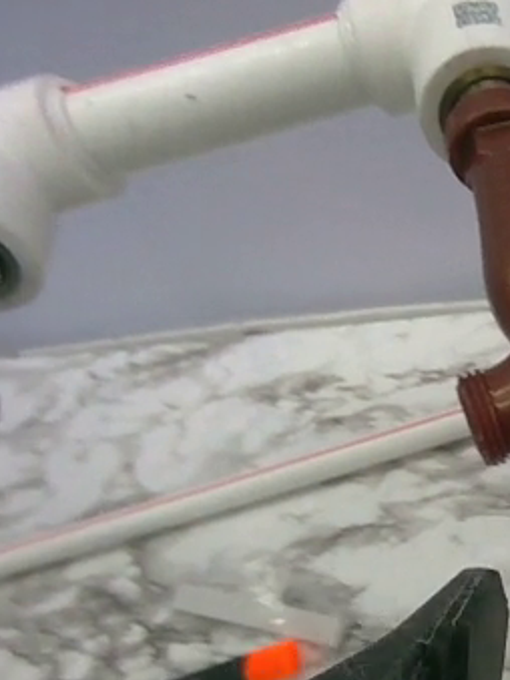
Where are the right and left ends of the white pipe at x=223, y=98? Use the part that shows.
x=355, y=59 and x=78, y=139

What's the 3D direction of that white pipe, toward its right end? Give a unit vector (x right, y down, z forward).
x=0.90, y=-0.33, z=-0.29

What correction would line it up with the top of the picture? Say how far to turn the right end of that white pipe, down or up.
turn it 16 degrees down

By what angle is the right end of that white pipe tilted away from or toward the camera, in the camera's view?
13 degrees toward

